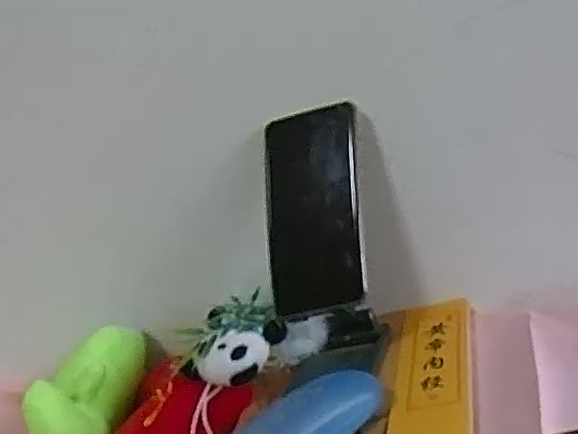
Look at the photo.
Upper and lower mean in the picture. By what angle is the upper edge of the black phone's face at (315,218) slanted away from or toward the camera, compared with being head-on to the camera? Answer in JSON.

{"direction": "away", "degrees": 11}

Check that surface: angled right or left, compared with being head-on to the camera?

left

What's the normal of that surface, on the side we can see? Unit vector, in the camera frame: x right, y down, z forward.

(-0.35, -0.18, -0.92)

